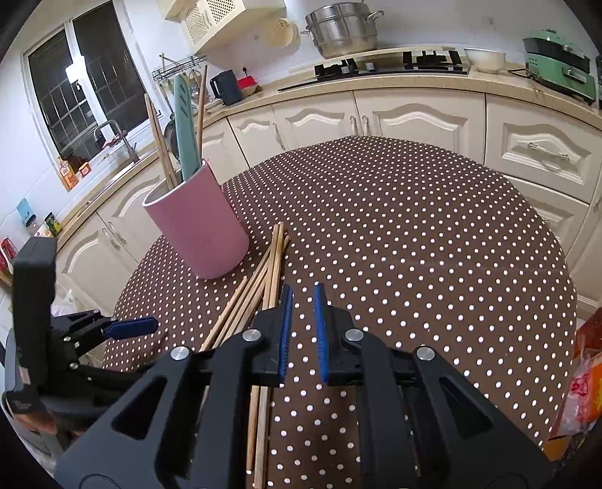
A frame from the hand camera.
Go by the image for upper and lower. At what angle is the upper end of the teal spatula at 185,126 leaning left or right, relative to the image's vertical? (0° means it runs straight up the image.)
Left by 6 deg
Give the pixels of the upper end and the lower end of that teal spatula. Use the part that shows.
181,74 and 193,179
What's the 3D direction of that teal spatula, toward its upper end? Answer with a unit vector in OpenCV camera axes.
[-0.04, -0.84, -0.54]
